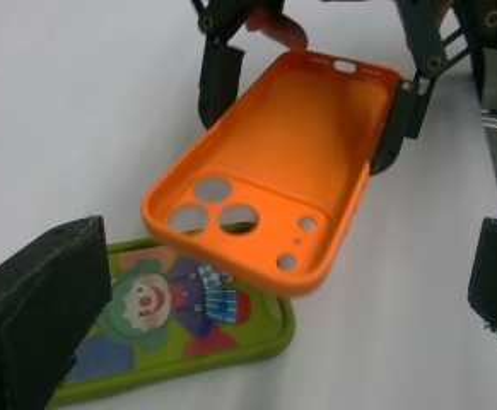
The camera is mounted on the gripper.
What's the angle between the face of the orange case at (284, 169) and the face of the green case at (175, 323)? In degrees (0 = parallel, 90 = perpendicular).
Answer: 5°
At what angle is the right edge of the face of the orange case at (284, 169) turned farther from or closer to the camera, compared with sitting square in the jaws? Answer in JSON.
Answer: {"direction": "farther", "degrees": 1}
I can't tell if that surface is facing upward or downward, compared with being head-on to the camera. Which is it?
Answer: up
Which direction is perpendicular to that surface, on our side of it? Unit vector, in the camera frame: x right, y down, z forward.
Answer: [-0.01, -0.64, -0.77]
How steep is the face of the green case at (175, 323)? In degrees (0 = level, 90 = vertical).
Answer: 0°
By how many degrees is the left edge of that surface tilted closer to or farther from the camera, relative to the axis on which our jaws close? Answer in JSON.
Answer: {"direction": "closer", "degrees": 3}
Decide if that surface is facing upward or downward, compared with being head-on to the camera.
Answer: up
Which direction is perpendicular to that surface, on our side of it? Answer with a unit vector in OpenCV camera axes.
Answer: [0.03, -0.58, -0.82]
